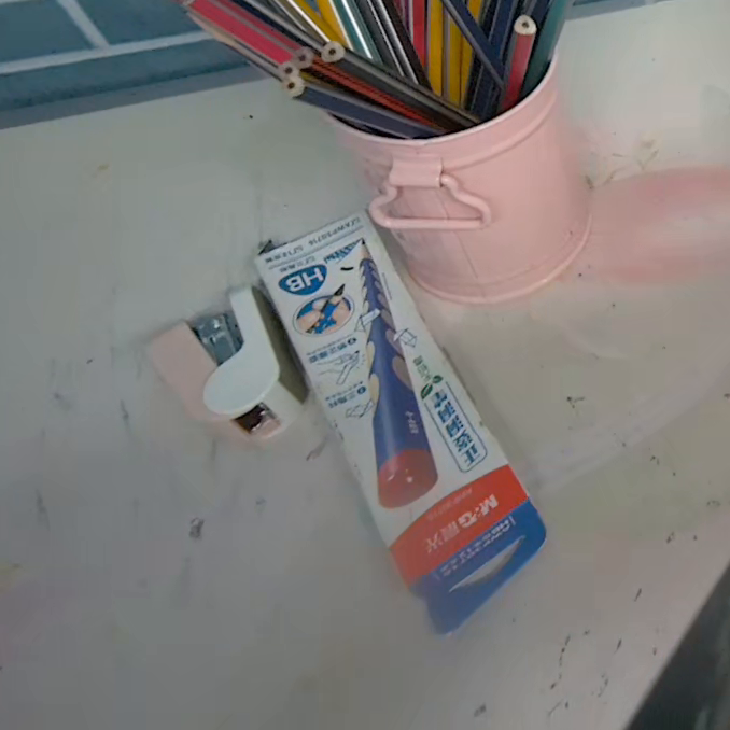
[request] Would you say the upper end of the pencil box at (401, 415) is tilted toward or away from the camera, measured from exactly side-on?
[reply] Away.
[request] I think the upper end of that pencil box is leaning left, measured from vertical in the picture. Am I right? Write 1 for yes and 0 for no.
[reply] 1
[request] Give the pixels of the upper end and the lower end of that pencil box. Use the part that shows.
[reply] (305, 233) and (496, 595)
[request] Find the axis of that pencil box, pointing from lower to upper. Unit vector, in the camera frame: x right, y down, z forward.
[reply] [-0.37, -0.71, 0.60]
